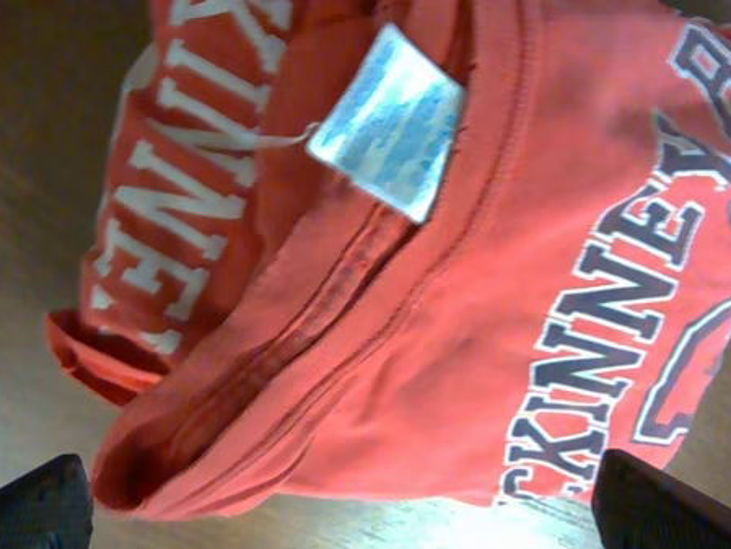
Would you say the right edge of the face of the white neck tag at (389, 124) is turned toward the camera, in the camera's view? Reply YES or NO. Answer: NO
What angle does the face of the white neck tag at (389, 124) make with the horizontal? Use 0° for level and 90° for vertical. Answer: 12 deg
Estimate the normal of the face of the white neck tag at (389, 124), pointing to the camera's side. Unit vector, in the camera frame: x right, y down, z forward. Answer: [0.31, 0.13, -0.94]
